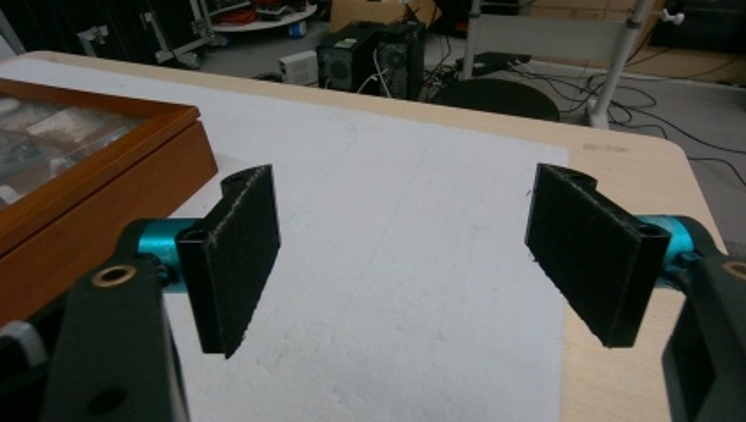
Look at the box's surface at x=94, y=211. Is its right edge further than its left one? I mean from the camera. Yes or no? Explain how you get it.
Normal (right, down, forward): (0.94, 0.19, -0.28)
Result: yes

